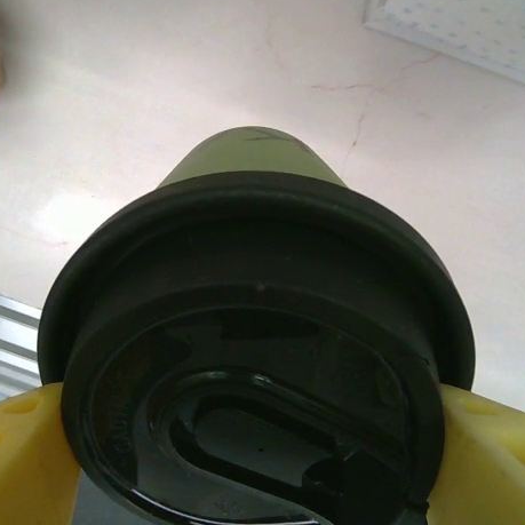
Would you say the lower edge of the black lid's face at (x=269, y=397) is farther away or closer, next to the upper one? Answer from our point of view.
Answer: Farther away
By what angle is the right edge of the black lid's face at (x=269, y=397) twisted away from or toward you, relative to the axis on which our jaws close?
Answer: Toward me by 2°
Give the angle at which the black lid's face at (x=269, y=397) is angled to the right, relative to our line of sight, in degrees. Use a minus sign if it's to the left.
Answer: 0
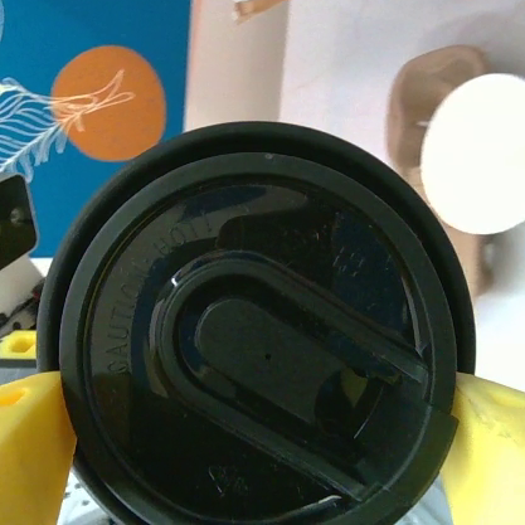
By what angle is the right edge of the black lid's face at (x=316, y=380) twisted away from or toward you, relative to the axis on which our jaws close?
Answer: Toward me by 5°
